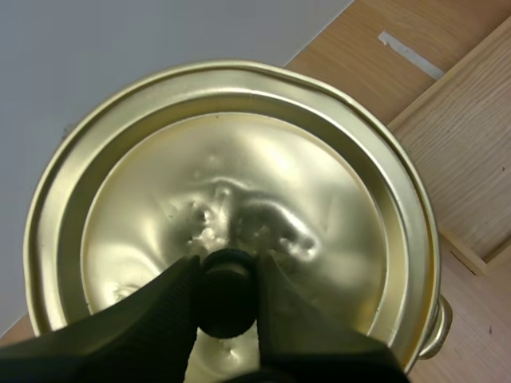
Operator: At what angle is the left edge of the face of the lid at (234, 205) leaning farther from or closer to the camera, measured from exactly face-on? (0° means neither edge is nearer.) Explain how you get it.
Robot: Normal (right, down, forward): x=-0.03, y=0.04, z=-1.00
Result: 6 degrees farther.
